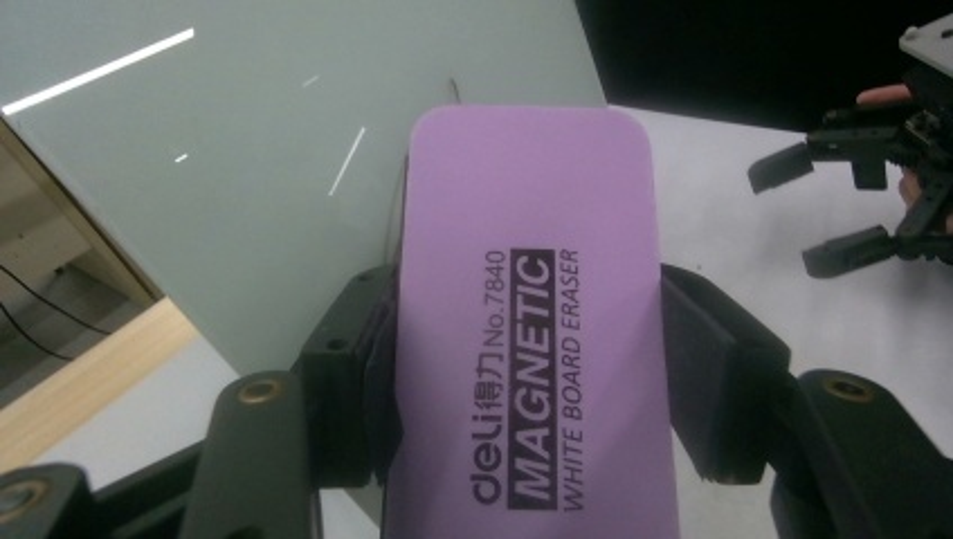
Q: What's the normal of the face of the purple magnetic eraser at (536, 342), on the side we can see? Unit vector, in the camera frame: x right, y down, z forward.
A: [0.06, -0.21, -0.98]
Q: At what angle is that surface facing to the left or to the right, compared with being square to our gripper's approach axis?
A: to the right by 4°
